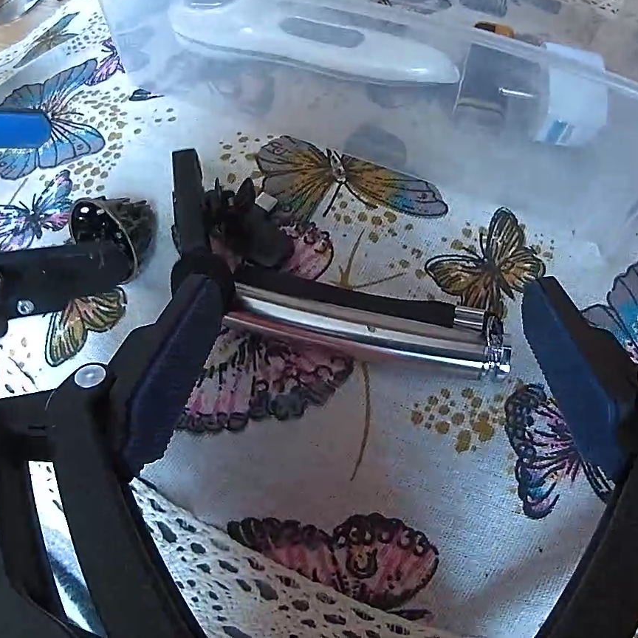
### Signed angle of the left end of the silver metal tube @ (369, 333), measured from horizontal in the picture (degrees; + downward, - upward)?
-9

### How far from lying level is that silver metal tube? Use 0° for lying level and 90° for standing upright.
2°

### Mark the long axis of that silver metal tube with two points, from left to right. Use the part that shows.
(228, 305) and (512, 350)

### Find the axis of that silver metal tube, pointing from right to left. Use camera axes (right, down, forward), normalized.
x=-0.96, y=-0.18, z=0.19

